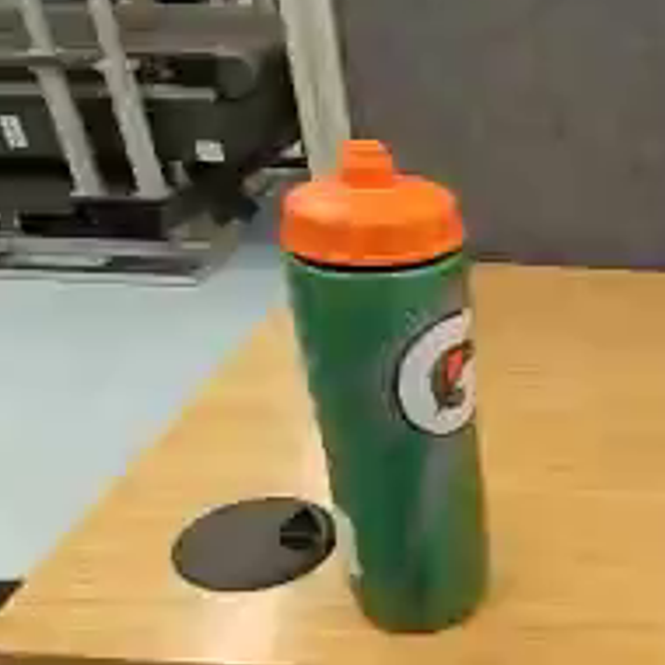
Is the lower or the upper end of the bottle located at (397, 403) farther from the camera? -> Lower.
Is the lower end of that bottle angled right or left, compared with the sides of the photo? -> Right.
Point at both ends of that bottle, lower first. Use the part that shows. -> (431, 631) and (358, 138)
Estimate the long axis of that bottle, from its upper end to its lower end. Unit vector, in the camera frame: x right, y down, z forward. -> [0.13, 0.93, 0.34]
